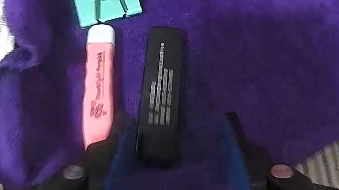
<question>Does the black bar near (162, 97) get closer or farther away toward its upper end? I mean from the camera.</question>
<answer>Farther away.</answer>
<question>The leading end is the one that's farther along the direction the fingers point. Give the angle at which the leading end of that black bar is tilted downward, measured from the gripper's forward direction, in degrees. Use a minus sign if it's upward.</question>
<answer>-45</answer>
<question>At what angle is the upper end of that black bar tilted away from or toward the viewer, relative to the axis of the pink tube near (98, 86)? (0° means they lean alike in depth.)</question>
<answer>0°.</answer>
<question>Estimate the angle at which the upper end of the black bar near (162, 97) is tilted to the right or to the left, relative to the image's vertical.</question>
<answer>Right by 5°.</answer>
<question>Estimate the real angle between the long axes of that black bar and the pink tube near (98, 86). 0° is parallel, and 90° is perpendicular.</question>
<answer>10°.</answer>
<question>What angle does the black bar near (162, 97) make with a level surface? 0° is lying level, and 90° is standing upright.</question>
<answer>1°.</answer>
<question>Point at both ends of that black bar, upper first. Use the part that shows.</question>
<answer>(168, 27) and (155, 168)</answer>
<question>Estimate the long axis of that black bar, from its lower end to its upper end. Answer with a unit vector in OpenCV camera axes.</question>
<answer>(0.08, -0.94, 0.35)</answer>
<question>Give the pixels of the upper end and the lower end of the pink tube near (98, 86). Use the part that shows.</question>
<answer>(100, 24) and (99, 147)</answer>
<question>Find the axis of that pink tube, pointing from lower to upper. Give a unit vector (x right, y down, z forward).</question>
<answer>(-0.10, -0.93, 0.34)</answer>
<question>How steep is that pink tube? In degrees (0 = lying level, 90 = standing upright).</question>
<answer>2°.</answer>
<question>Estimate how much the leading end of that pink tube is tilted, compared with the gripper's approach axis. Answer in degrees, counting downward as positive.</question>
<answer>-45</answer>
